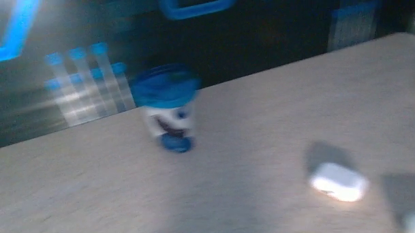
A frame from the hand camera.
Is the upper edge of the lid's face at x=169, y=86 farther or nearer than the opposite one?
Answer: farther
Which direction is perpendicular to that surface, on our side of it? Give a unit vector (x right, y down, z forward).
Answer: (-0.02, -0.78, -0.62)
